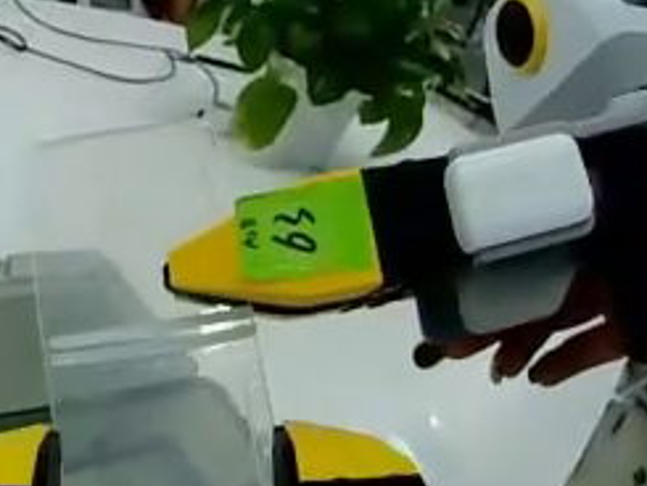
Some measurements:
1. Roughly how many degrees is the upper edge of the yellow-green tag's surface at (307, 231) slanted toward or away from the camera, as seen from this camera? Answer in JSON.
{"direction": "away", "degrees": 7}
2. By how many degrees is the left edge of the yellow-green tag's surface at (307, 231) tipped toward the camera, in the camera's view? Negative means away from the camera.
-4
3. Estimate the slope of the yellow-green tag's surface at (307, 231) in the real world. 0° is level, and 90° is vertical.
62 degrees
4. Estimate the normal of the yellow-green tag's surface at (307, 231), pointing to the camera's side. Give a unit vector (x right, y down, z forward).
[-0.05, -0.10, -0.99]
